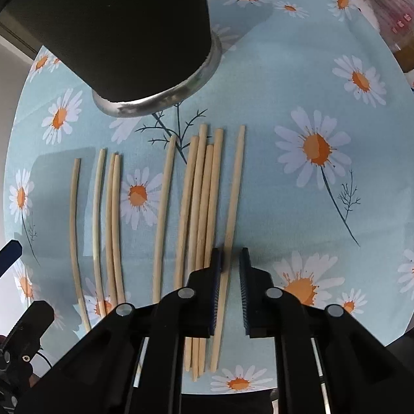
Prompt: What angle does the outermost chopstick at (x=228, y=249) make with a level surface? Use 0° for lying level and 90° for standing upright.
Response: 0 deg.

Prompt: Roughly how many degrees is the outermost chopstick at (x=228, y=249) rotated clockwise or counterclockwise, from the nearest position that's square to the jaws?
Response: 7 deg CW.

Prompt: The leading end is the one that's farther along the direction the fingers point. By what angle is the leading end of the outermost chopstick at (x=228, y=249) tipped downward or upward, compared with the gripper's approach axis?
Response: 75 deg up.

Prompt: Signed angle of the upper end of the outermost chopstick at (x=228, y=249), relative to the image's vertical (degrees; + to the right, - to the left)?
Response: 7

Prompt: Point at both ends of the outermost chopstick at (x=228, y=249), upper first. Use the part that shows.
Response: (x=242, y=125) and (x=213, y=372)

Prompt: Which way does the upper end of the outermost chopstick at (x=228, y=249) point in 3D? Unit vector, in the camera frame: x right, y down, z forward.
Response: [0.11, -0.99, -0.01]

